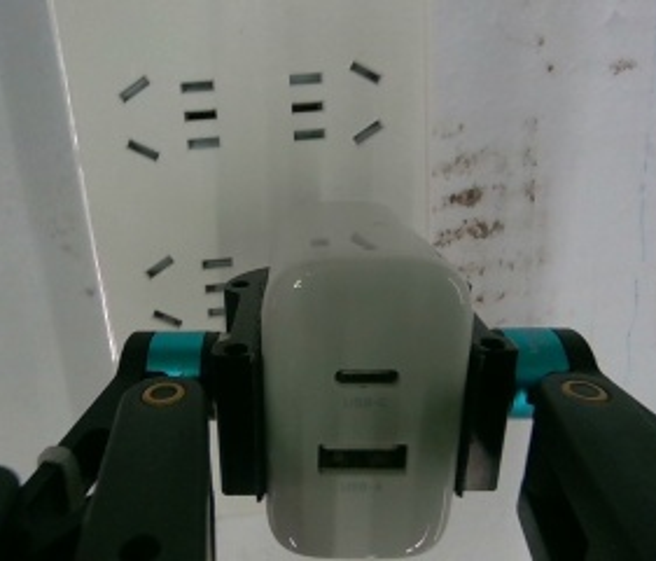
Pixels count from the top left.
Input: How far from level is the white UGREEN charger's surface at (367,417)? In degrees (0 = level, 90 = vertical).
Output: 4 deg
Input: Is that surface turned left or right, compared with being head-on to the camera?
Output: right
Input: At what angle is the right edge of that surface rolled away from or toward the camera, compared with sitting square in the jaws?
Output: 1 deg away from the camera
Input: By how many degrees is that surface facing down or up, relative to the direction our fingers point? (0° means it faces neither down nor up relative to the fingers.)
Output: 2 deg up
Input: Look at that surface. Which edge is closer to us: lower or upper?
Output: the upper edge
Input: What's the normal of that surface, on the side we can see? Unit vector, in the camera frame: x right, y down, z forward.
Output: [0.09, 0.27, -0.96]
